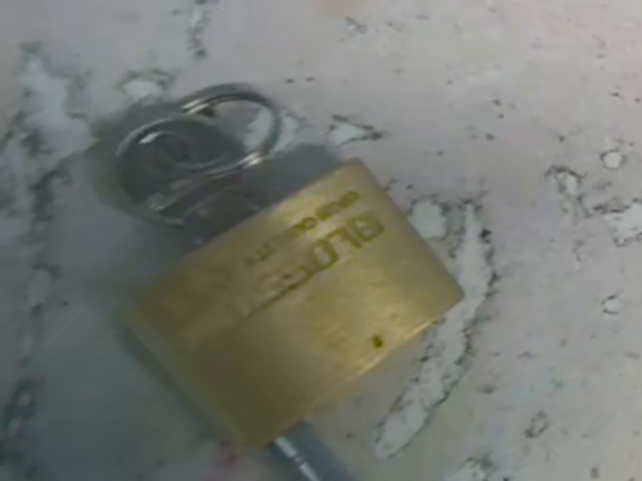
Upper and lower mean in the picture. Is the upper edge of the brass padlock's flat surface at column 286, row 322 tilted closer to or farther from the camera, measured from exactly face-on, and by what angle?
farther by 4 degrees
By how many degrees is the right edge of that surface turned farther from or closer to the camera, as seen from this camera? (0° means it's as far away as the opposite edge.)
farther by 2 degrees
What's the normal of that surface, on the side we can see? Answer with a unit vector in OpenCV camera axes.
[0.06, -0.13, -0.99]
